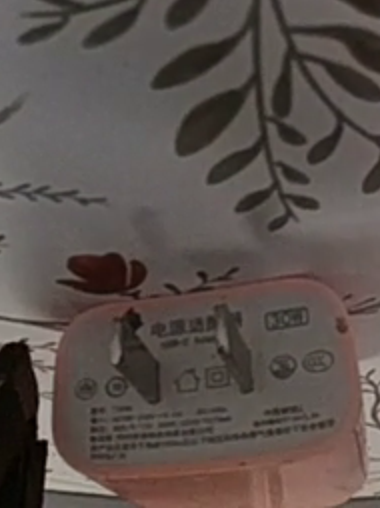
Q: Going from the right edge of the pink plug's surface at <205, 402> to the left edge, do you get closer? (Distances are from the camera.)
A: no
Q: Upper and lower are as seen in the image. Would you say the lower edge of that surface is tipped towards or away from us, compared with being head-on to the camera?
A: towards
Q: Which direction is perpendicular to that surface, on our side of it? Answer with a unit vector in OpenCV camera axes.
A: (-0.22, -0.46, -0.86)
